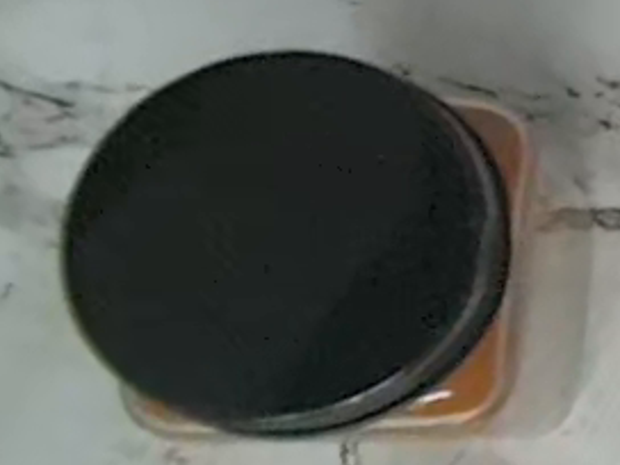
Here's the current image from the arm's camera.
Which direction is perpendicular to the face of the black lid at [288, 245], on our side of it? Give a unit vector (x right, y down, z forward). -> [-0.22, -0.07, -0.97]
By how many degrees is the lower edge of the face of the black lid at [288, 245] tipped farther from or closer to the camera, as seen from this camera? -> 4° closer to the camera
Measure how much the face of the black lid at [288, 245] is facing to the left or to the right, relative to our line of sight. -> 13° to the left
